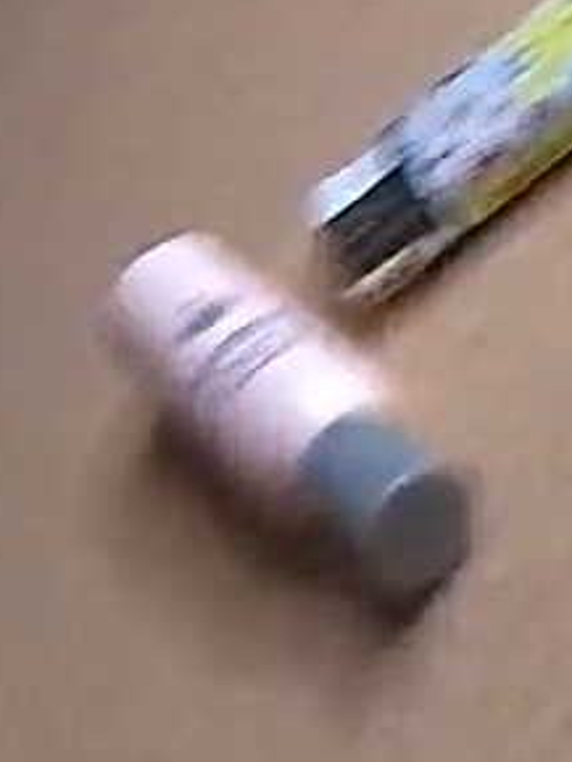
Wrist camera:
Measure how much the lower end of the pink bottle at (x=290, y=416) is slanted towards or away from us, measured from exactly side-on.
46° towards us

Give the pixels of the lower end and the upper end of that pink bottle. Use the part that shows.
(x=450, y=574) and (x=137, y=254)

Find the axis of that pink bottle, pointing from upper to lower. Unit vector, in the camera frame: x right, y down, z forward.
(0.50, 0.47, -0.72)

